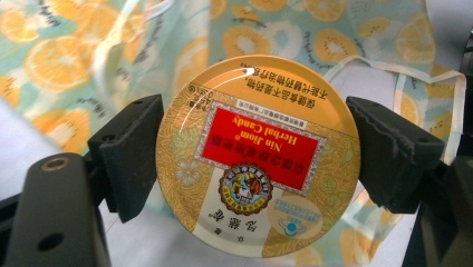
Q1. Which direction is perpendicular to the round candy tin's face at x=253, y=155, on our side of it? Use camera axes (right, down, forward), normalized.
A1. [-0.02, 0.00, -1.00]

